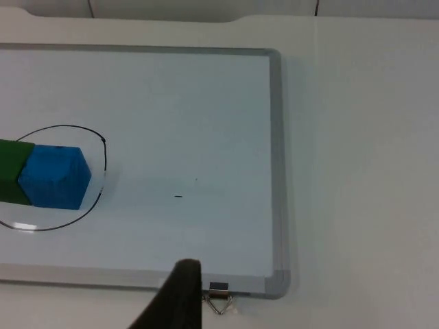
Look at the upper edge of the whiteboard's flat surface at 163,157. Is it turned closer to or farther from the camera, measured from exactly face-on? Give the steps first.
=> Normal (right, down, forward): (-0.02, -0.65, -0.76)
Result: farther
